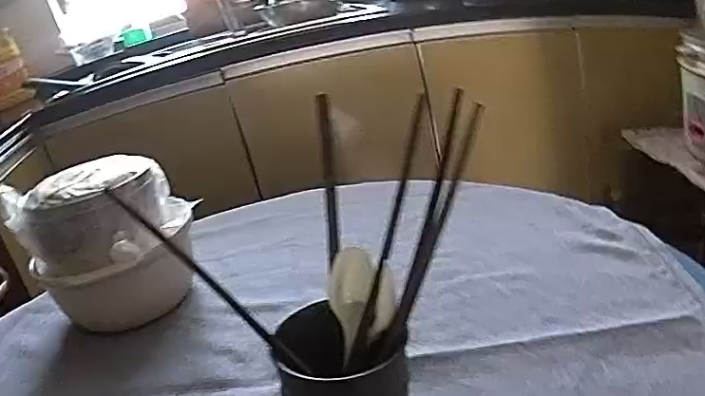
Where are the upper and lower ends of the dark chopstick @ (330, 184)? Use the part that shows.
(322, 93) and (334, 275)
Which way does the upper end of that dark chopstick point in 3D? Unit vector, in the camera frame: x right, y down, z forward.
x=-0.03, y=-0.99, z=0.14
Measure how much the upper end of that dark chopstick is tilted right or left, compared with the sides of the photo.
left by 4°
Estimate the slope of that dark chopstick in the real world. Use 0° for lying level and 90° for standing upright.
59°
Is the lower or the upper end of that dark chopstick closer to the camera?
lower
